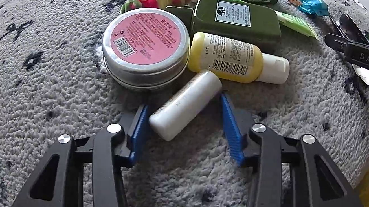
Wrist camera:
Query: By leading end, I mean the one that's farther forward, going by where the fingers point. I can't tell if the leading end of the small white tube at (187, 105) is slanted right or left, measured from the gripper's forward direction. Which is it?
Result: Right.
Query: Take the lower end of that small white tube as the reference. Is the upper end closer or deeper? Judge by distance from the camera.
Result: Deeper.
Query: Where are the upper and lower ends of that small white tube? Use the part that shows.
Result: (215, 74) and (157, 134)
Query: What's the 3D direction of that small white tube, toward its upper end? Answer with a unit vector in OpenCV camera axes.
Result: (0.66, -0.69, 0.30)
